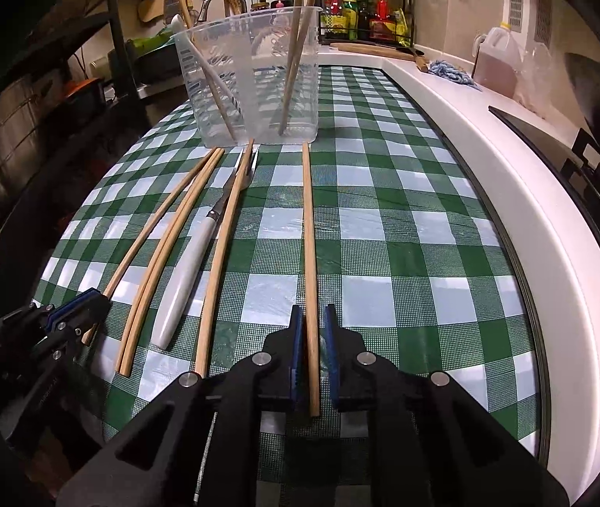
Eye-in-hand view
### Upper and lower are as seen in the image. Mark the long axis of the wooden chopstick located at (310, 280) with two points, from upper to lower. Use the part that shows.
(306, 142) and (315, 416)

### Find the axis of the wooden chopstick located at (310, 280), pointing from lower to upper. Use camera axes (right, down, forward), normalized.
(0.00, -0.80, 0.60)

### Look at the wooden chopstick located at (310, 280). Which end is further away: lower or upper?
the upper end

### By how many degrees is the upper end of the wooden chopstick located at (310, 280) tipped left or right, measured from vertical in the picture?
left by 2°

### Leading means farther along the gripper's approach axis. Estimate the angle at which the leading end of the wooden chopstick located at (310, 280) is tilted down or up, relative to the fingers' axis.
up by 39°

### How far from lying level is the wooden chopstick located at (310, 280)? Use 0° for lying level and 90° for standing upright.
1°

